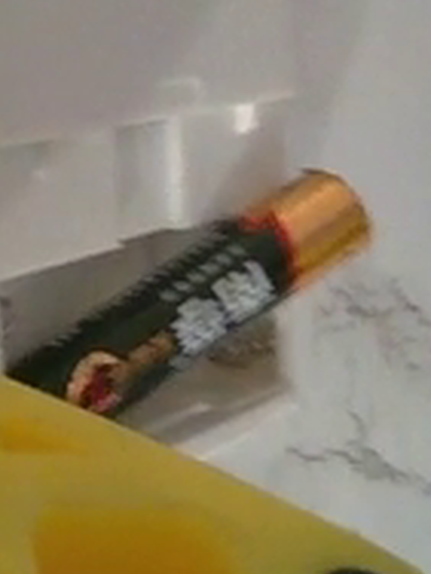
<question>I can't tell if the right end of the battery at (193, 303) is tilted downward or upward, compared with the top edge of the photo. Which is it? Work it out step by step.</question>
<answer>Ends: right (353, 191); left (34, 412)
Result: Up</answer>
